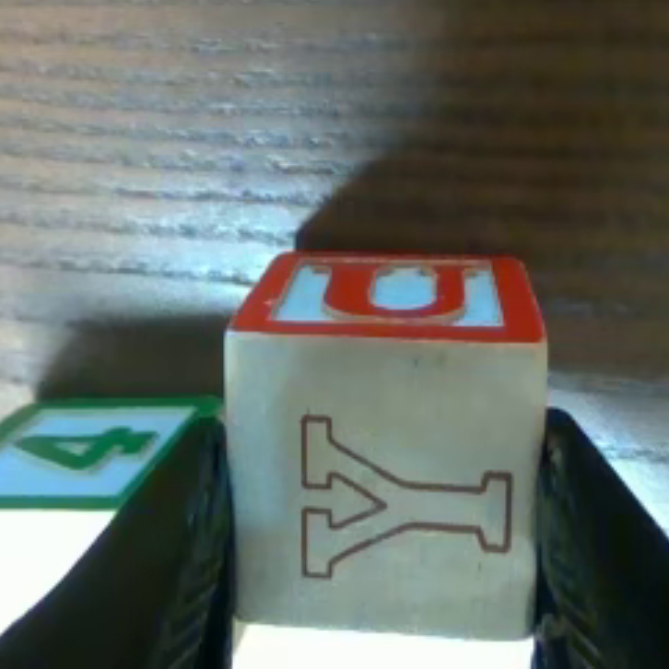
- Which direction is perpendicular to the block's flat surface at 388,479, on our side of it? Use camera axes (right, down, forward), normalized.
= x=-0.11, y=0.26, z=-0.96
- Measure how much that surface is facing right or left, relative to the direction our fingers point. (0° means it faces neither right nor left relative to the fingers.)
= 4 degrees left
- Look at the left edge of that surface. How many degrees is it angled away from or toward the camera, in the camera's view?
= 3 degrees away
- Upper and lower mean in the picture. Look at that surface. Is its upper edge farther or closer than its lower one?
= Closer
